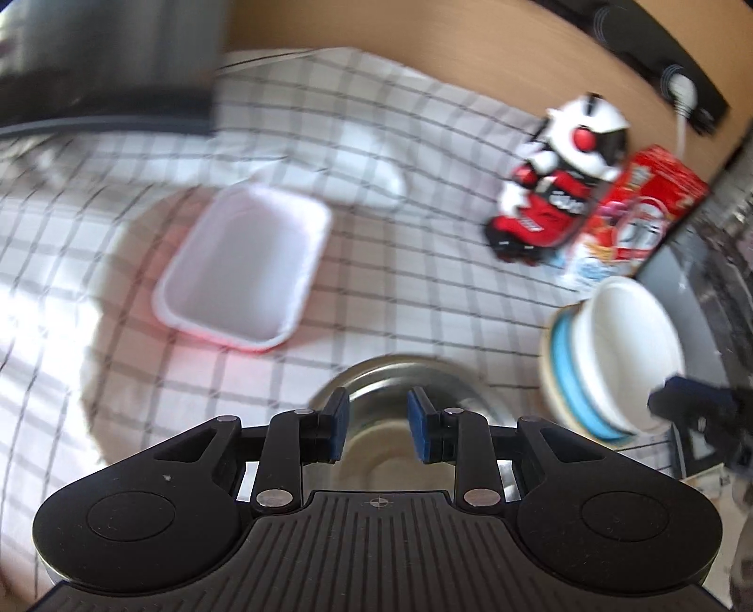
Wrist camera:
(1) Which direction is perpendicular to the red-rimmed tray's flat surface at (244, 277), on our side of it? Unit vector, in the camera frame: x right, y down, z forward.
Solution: x=0.30, y=-0.53, z=-0.79
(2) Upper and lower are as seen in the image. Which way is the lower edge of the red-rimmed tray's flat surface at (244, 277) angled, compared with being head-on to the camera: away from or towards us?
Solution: towards
